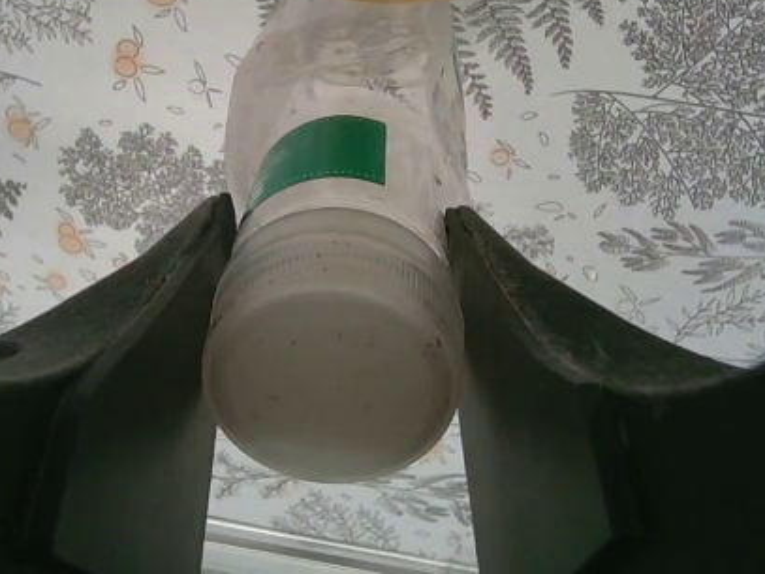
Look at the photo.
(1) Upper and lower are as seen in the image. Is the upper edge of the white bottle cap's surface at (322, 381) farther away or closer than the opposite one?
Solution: closer
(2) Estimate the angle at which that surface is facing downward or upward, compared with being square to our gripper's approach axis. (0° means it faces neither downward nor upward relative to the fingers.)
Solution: upward by 31 deg
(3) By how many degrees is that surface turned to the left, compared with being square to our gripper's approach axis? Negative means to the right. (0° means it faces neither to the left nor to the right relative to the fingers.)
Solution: 2
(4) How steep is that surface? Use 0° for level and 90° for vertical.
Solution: 5 deg
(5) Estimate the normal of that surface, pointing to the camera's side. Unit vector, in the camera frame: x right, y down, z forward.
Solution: (0.01, 0.52, -0.85)
